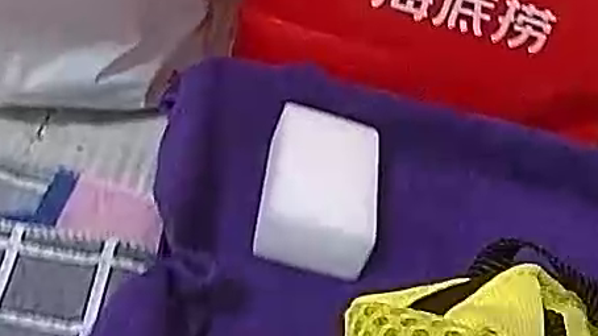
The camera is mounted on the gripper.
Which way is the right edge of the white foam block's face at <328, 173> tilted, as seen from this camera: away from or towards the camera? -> away
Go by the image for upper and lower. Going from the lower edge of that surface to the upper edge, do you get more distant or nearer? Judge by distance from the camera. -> more distant
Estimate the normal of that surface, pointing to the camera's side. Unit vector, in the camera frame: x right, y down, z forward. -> (0.26, -0.68, -0.68)
